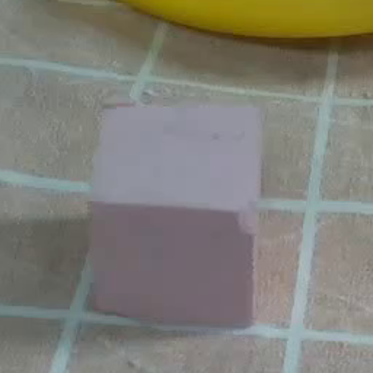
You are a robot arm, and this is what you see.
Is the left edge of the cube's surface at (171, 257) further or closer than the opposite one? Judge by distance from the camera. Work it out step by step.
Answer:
Normal (right, down, forward): (-0.14, 0.66, -0.74)
Result: further
